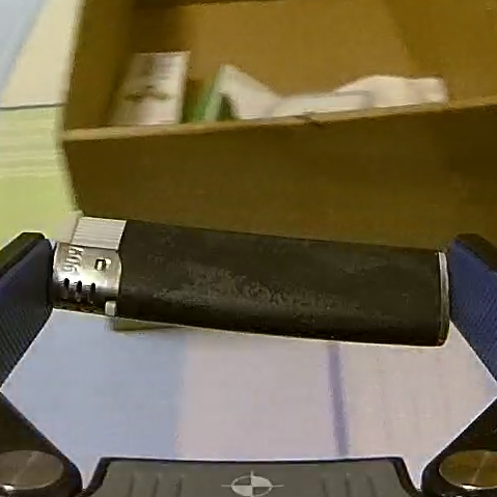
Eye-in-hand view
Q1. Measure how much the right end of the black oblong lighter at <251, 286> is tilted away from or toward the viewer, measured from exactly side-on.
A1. 1° toward

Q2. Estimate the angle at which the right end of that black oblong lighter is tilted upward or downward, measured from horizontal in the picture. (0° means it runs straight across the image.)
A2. 6° down

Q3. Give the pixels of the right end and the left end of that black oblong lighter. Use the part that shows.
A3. <449, 304> and <54, 259>

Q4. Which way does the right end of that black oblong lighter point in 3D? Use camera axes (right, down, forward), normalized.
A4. x=0.99, y=0.11, z=-0.03

